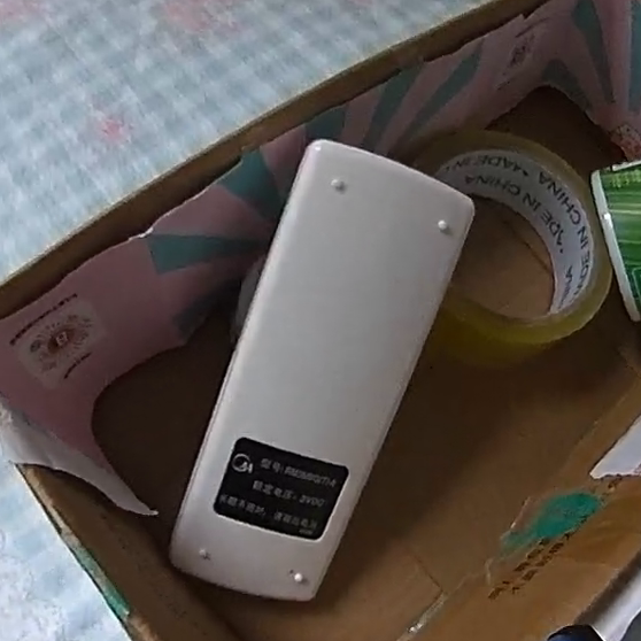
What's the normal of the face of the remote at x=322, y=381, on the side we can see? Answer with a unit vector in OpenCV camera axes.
(0.14, 0.19, -0.97)
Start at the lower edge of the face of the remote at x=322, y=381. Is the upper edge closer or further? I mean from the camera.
Closer.
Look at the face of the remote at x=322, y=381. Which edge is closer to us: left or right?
The left edge.
